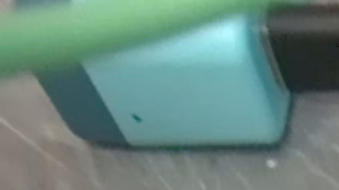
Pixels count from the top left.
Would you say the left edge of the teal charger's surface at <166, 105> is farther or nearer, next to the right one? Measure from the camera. Farther
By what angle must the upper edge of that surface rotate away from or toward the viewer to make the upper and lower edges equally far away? Turn it away from the viewer by 50°
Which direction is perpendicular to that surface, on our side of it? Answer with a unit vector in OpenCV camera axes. x=-0.21, y=0.75, z=-0.63
